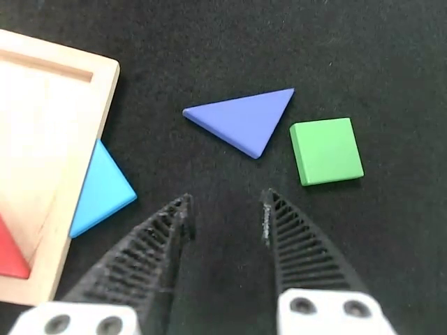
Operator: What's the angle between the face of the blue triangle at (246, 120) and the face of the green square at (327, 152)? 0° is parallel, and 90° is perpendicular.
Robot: 1°.
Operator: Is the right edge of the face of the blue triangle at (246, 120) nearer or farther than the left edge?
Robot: Farther.
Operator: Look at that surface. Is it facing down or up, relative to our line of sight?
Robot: Up.
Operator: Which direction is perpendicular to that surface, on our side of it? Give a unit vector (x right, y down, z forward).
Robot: x=0.19, y=-0.21, z=-0.96
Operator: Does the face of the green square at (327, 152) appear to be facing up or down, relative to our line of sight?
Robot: Up.
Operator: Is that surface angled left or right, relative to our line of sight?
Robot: Right.
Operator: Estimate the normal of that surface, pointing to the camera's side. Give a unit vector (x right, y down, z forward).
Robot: x=0.20, y=-0.22, z=-0.96
